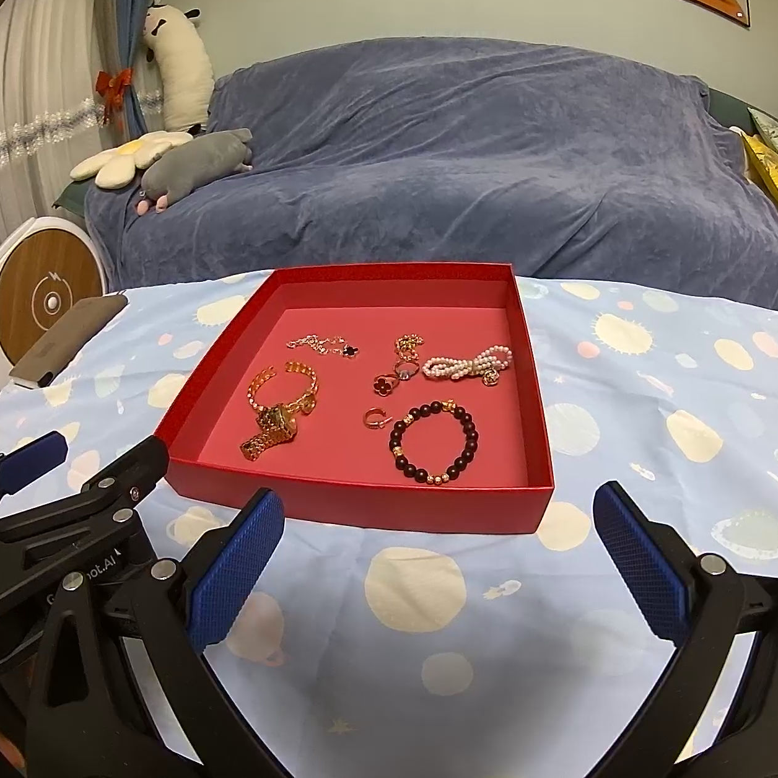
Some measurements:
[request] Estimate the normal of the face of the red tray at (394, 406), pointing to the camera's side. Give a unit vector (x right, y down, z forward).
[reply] [-0.11, -0.72, -0.68]
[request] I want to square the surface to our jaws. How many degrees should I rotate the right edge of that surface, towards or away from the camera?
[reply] Turn it away from the camera by 2°.
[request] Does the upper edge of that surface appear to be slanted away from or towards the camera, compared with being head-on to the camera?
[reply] Away.
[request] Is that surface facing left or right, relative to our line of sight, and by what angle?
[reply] Left by 8°.
